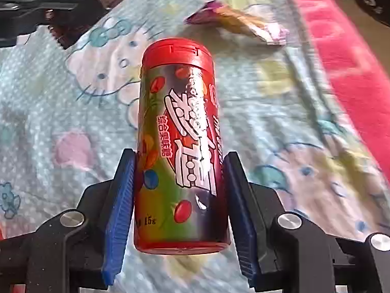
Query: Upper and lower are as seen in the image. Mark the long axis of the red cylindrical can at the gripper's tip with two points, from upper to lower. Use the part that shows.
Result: column 180, row 38 and column 181, row 254
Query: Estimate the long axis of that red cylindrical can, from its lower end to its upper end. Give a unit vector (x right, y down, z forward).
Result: (-0.03, -0.90, 0.44)
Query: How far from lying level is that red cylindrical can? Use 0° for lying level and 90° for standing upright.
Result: 4 degrees
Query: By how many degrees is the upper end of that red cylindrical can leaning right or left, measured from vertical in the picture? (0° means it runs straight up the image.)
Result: 0 degrees
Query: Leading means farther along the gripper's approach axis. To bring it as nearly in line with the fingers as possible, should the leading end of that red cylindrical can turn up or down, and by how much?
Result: Turn it 38 degrees down
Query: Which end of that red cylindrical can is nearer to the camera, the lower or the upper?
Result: The lower end
